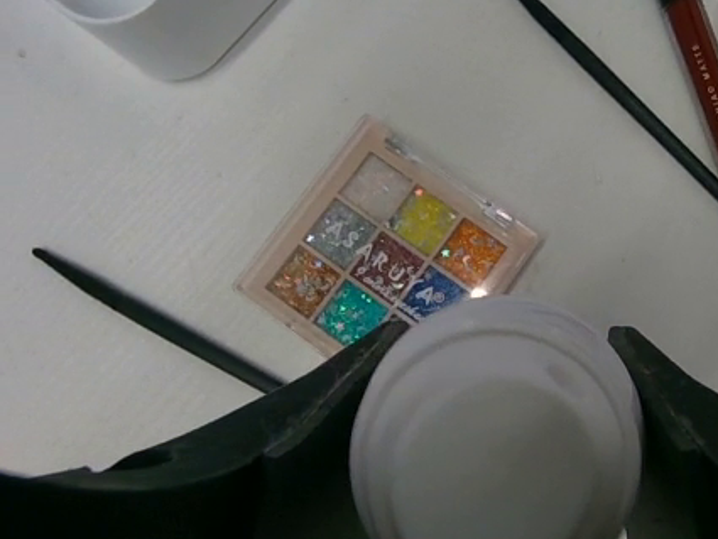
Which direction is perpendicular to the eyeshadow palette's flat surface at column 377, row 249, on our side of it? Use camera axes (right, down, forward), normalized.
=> x=-0.24, y=-0.13, z=-0.96
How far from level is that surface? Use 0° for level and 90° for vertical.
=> 1 degree
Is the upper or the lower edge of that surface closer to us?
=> Lower
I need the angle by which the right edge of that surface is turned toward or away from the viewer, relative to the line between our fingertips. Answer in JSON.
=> {"direction": "away", "degrees": 1}
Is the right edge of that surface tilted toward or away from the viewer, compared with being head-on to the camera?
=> Toward
